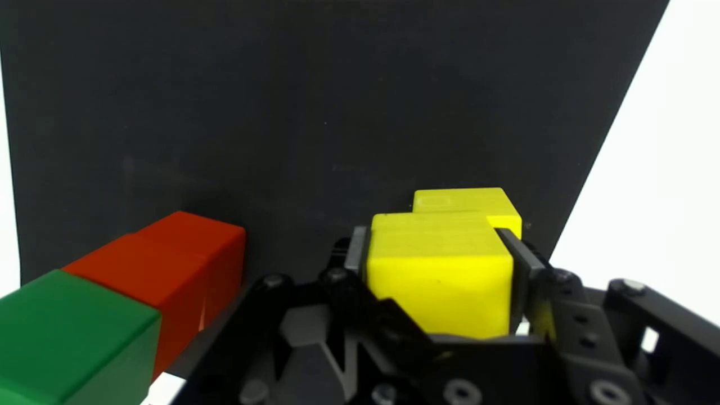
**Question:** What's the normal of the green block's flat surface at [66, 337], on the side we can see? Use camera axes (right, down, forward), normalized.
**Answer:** [0.28, -0.90, -0.32]

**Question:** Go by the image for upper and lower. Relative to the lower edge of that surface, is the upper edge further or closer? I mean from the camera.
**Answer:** Further.

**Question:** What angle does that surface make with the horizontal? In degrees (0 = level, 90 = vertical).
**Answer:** 87°.

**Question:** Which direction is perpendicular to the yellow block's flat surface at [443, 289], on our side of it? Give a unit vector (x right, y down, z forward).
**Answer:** [-0.08, 0.33, -0.94]

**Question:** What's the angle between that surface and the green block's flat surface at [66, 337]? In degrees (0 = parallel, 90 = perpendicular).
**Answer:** 89°.

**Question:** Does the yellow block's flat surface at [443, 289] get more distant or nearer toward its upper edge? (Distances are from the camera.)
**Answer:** Nearer.

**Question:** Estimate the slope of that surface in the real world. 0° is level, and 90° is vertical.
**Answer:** 5°.

